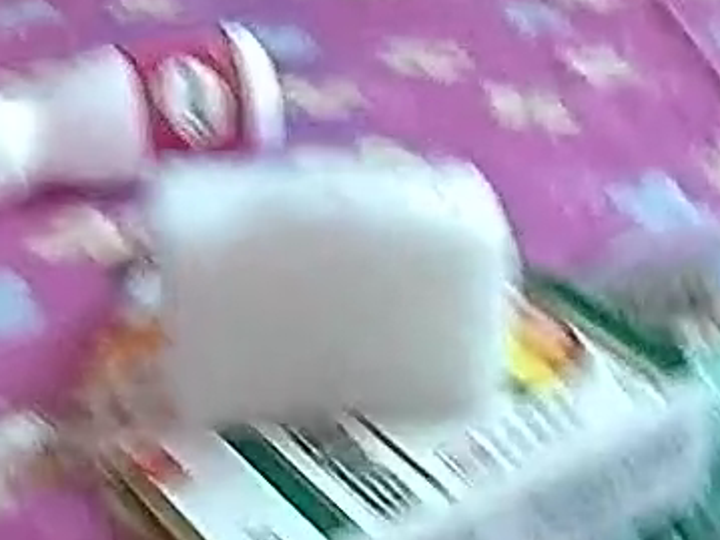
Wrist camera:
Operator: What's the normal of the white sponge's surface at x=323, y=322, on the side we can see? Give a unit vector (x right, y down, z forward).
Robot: x=0.14, y=0.42, z=-0.90
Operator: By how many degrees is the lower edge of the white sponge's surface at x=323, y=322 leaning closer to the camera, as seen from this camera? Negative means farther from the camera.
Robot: -27
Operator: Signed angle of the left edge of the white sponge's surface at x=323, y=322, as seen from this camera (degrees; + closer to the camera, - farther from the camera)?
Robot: 8
